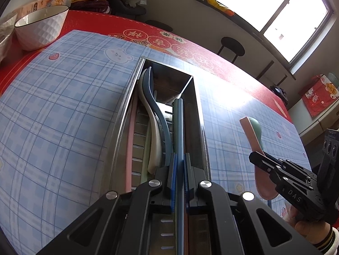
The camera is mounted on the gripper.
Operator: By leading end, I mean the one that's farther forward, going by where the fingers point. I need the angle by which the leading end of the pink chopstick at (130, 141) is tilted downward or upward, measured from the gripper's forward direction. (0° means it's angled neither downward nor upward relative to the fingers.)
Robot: 40° upward
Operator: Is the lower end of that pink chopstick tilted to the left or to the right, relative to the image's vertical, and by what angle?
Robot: 5° to the left
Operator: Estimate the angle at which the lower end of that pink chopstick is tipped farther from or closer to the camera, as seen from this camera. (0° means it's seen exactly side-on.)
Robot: 29° closer to the camera
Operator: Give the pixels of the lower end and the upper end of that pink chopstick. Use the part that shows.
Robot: (128, 192) and (136, 91)
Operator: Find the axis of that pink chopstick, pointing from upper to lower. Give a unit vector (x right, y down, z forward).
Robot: x=0.05, y=0.85, z=-0.52
